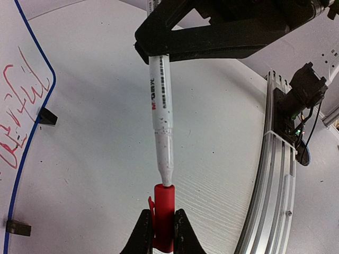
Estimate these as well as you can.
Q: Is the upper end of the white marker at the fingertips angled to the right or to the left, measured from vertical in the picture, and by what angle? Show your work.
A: Ends: upper (x=159, y=55); lower (x=166, y=186)
Result: 3° to the left
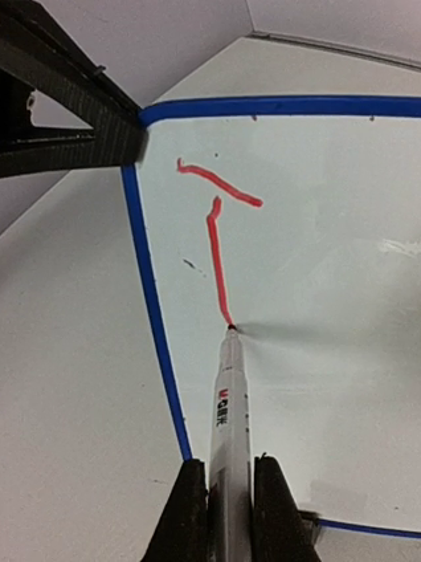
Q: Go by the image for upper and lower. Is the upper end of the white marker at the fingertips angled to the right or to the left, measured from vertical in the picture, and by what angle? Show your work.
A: Ends: upper (x=233, y=326); lower (x=228, y=561)
Result: 1° to the right
